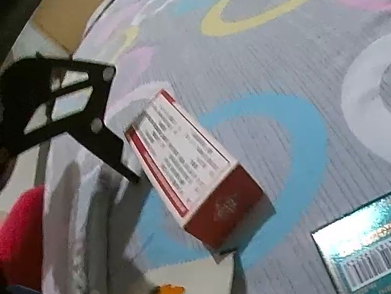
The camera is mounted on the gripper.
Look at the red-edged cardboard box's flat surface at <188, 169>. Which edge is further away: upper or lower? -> Upper
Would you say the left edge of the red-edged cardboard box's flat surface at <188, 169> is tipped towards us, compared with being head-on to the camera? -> No
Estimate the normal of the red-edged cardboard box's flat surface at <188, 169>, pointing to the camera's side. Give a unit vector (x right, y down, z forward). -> (-0.58, -0.54, -0.61)
